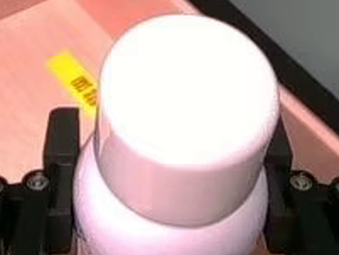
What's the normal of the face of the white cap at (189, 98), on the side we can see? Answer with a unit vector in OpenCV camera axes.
(0.07, -0.59, -0.81)
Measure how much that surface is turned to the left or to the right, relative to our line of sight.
6 degrees right
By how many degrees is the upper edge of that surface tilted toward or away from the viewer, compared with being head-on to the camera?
38 degrees away
